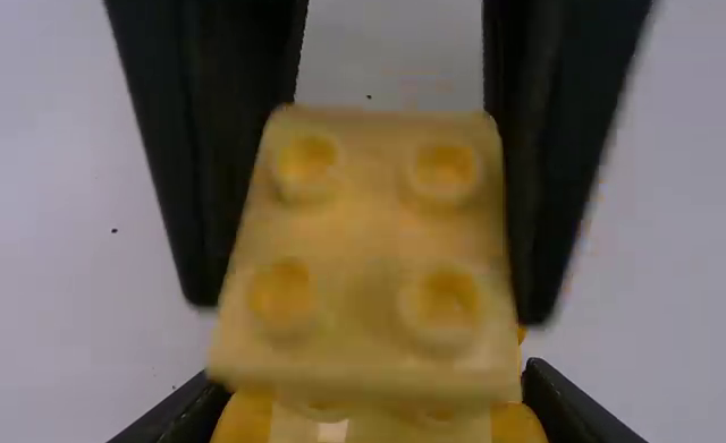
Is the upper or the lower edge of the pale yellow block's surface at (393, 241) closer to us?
lower

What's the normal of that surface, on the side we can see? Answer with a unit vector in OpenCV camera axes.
(-0.04, -0.29, -0.96)

